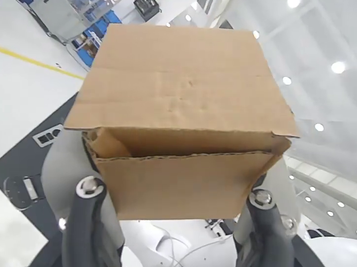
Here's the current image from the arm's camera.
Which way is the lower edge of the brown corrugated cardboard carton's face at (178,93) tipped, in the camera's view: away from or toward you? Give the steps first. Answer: Normal (right, down, forward): x=0.04, y=-0.62, z=-0.78
Result: toward me
